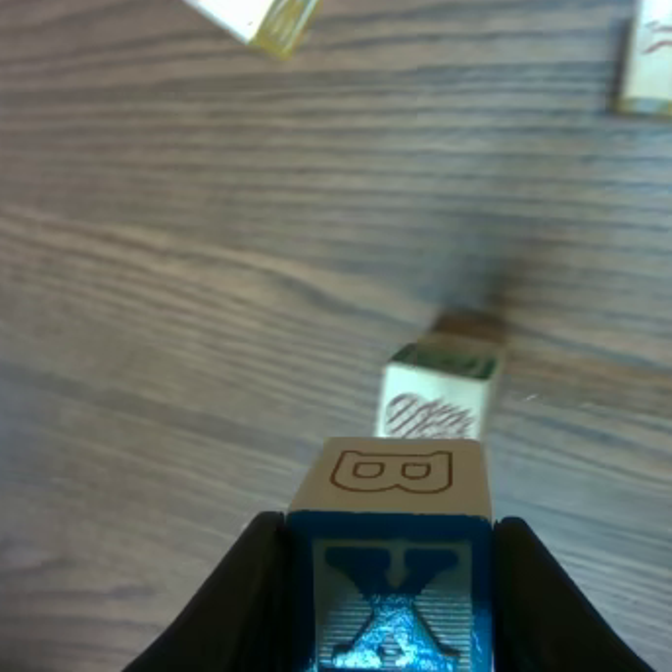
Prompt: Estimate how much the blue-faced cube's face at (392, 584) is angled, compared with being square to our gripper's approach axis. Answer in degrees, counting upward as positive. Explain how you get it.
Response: Normal (right, down, forward): [-0.16, -0.03, -0.99]
Fingers: [0.11, -0.44, 0.89]
Result: 28

